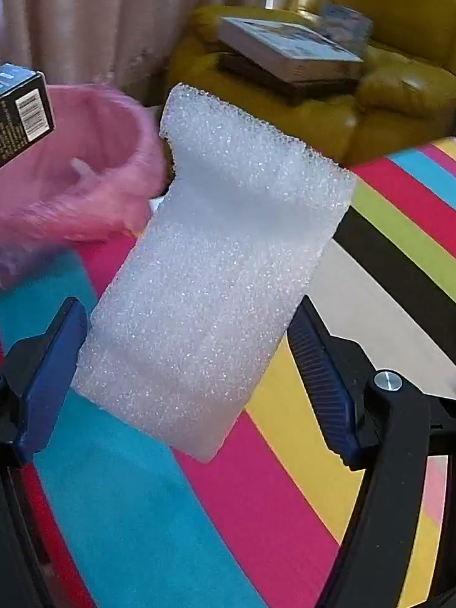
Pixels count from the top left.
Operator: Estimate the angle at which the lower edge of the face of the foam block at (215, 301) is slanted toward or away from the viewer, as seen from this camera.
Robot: 2° away from the viewer
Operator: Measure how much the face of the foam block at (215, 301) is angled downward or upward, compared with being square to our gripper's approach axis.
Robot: 26° upward
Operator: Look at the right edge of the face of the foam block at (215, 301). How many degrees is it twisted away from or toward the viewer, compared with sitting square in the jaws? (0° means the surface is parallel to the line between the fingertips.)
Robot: 7° toward the viewer
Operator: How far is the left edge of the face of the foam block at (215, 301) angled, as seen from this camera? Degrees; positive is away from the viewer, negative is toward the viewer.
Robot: 3
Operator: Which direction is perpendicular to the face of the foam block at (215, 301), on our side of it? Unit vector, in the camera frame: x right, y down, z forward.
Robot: (-0.01, 0.05, -1.00)
